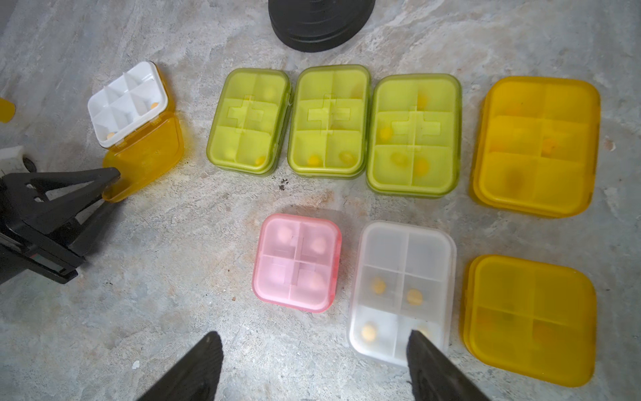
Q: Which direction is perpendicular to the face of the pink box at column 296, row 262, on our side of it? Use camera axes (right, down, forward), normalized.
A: x=-0.12, y=-0.30, z=-0.95
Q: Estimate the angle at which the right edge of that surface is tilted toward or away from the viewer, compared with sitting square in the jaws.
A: 9 deg toward the viewer.
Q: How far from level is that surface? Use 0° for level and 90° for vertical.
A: 4 deg.
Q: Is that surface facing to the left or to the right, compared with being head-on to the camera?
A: To the left.
